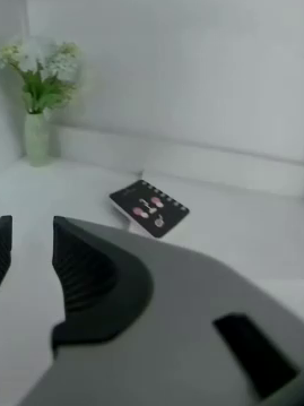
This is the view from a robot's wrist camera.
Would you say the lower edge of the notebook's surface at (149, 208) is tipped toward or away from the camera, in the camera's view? Toward
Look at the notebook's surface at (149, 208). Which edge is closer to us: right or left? Left
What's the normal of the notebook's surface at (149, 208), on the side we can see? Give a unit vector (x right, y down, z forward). [0.23, -0.73, -0.64]
